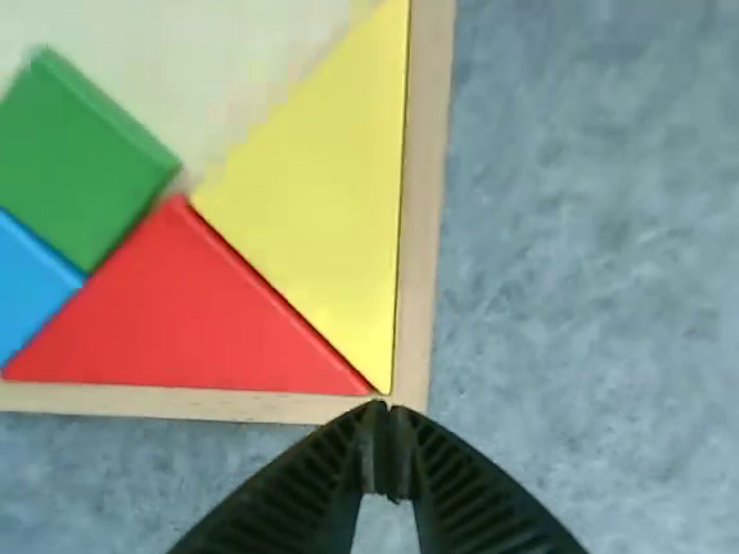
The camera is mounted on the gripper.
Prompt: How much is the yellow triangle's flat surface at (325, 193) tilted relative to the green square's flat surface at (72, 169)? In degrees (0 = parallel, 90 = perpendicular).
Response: 6 degrees

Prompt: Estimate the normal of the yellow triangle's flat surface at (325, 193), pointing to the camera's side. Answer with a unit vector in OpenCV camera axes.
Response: [-0.04, 0.20, -0.98]

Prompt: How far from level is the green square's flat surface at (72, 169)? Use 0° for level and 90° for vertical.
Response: 2 degrees

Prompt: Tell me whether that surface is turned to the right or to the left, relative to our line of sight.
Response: Left

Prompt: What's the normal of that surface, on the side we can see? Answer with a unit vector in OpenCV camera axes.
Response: [-0.11, 0.26, -0.96]

